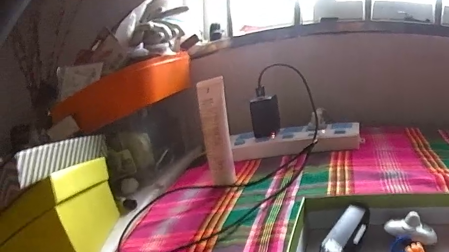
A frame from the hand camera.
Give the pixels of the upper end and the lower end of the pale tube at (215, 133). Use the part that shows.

(208, 79) and (226, 186)

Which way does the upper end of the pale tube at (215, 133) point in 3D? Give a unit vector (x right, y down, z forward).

(-0.20, -0.97, -0.11)

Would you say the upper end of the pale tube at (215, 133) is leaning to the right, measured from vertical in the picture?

No.

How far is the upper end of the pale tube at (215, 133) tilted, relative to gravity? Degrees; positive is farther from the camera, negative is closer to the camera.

5

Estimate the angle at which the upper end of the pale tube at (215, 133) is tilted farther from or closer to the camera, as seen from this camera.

Closer to the camera by 7 deg.

